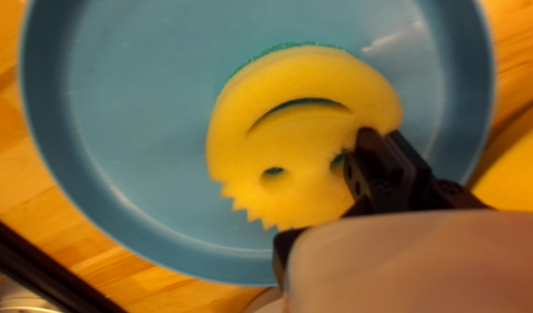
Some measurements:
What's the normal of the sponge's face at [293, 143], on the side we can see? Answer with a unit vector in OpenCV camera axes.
(0.03, 0.56, -0.83)
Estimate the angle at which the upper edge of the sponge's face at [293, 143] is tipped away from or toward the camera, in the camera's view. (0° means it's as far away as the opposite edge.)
toward by 32°
